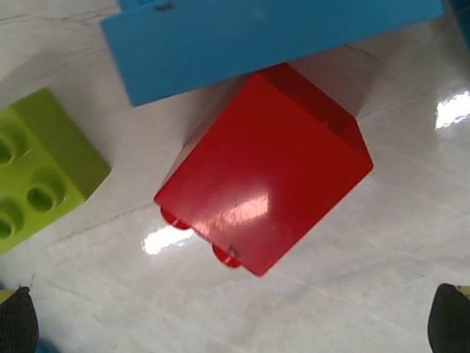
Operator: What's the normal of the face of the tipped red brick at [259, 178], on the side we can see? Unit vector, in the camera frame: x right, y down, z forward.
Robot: (-0.10, 0.44, -0.89)
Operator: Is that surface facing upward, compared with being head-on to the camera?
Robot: no
